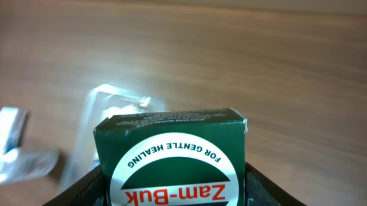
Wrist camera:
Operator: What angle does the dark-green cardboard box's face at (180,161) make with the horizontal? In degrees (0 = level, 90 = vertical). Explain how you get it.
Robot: Normal (right, down, forward): [0.05, 0.14, -0.99]
Up: [-0.20, -0.19, -0.96]
Result: 24°
